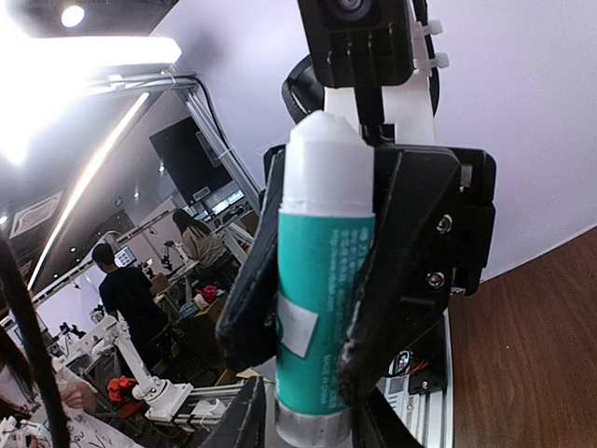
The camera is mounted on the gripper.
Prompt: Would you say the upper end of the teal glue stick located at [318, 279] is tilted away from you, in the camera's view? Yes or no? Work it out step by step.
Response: Ends: upper [333, 112]; lower [299, 446]
Axis, lower to upper (right, down, forward): [0.09, -0.99, -0.08]
Result: no

